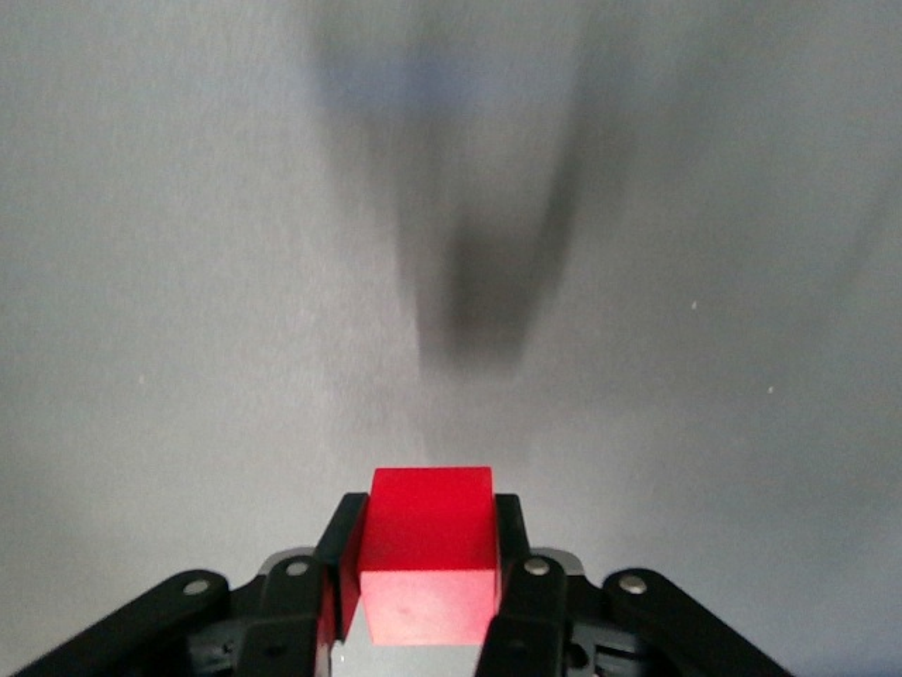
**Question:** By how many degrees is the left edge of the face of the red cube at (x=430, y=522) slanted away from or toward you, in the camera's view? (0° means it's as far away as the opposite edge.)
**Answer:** Away by 1 deg.

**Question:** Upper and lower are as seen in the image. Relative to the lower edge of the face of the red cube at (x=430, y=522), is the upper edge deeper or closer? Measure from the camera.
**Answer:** Deeper.

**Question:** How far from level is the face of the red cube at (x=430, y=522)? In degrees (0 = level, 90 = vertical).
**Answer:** 89 deg.

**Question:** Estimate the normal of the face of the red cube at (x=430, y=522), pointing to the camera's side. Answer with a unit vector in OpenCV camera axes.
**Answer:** x=0.01, y=-0.83, z=-0.56

